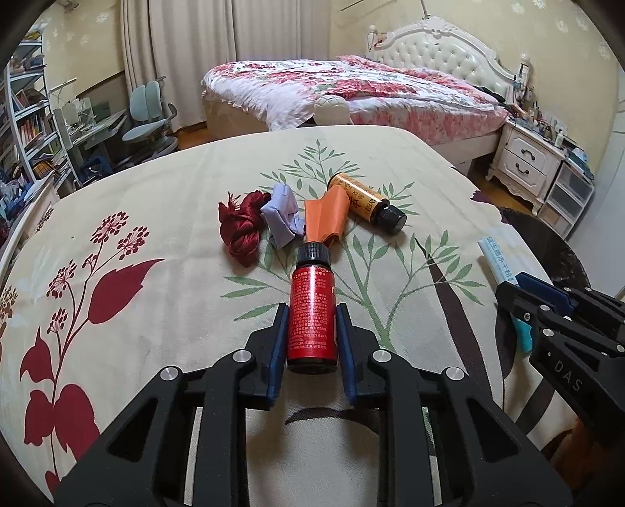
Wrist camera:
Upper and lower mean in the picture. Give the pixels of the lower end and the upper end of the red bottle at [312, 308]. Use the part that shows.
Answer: [310, 374] and [315, 241]
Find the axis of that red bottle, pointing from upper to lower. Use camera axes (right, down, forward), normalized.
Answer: x=-0.04, y=0.76, z=-0.65
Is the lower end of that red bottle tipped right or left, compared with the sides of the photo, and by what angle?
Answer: 2° left.
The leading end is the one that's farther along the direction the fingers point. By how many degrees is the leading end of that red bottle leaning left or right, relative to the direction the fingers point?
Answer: 3° right.
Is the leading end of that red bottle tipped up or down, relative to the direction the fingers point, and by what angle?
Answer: 34° up.
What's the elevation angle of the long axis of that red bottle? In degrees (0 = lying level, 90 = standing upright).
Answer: 1°.
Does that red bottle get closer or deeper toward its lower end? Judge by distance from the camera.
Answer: Closer.
